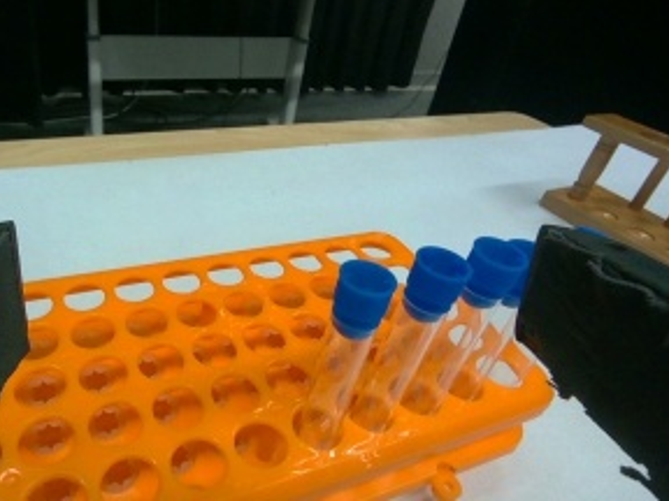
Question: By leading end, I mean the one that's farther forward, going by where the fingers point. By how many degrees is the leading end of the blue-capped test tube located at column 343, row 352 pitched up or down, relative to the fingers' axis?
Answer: Down by 70°

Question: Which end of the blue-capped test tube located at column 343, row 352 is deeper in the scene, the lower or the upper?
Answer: Lower

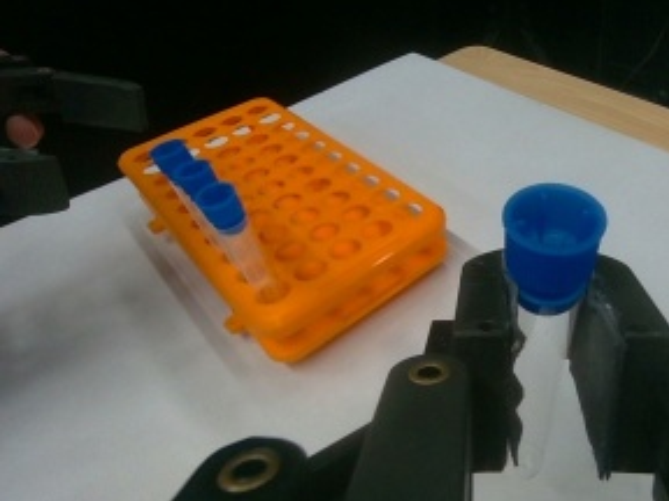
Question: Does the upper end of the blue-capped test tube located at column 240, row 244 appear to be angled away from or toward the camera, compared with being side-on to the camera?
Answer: Toward

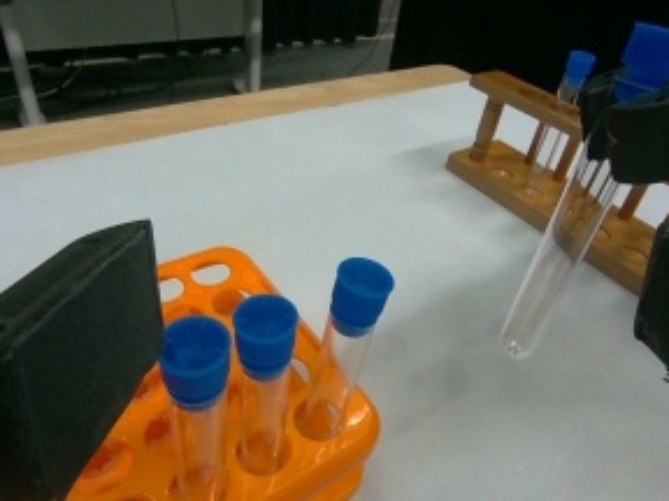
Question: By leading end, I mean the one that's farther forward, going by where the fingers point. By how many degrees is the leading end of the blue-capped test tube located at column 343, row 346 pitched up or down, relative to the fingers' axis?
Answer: Down by 72°

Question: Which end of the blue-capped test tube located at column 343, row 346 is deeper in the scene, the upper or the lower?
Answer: Lower

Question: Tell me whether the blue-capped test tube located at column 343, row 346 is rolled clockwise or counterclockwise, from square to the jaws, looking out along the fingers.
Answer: Clockwise

